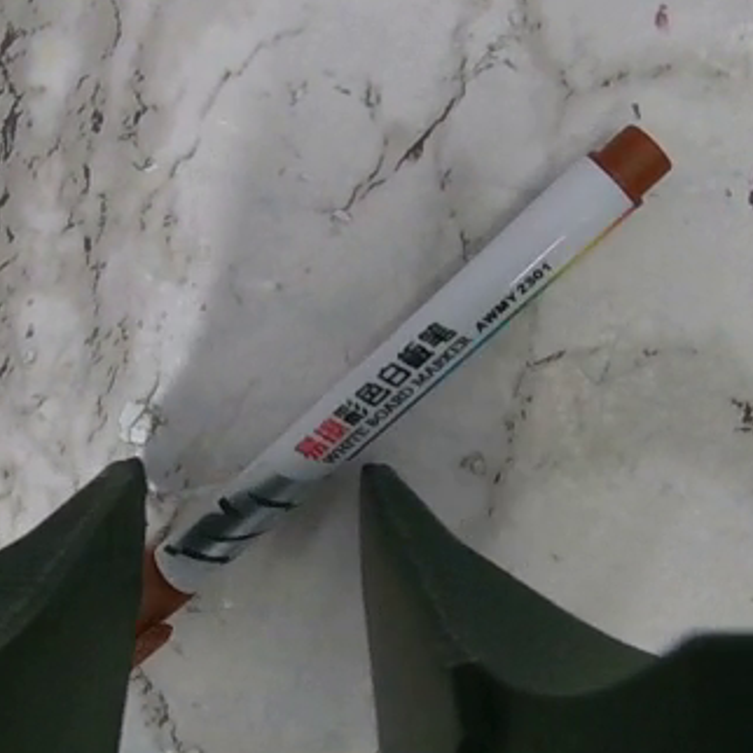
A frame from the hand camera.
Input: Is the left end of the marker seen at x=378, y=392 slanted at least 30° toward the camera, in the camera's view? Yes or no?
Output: No.
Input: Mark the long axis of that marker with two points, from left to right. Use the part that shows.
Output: x=108, y=630 and x=656, y=145
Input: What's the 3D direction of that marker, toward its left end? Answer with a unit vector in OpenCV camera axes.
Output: (-0.72, 0.65, 0.23)
